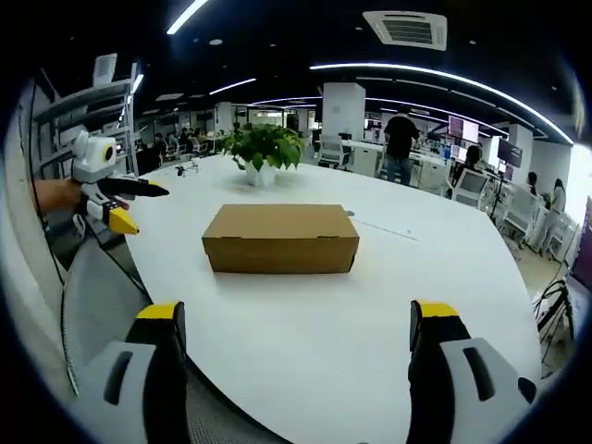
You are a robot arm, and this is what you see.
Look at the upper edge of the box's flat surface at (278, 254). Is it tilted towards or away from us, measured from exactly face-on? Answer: Towards us
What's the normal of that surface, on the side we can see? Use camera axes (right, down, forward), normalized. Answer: x=0.03, y=0.51, z=-0.86
